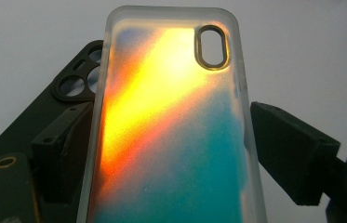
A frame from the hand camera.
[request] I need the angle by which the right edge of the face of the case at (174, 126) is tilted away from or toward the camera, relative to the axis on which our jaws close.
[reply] toward by 3 deg
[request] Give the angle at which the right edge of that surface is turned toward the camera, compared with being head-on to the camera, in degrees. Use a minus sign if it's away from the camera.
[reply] -4
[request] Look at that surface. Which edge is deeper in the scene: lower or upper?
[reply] upper
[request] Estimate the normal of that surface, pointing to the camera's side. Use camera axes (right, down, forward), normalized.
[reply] x=0.05, y=-0.31, z=-0.95
